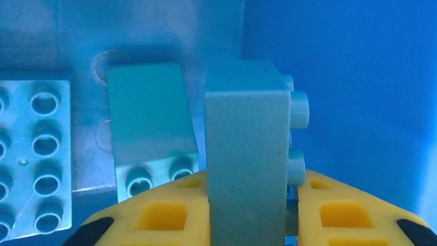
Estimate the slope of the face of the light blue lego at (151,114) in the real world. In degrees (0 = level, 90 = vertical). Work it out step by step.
Normal (right, down, forward): x=0.19, y=-0.42, z=-0.89
Up: x=0.34, y=0.33, z=-0.88
Result: 45°
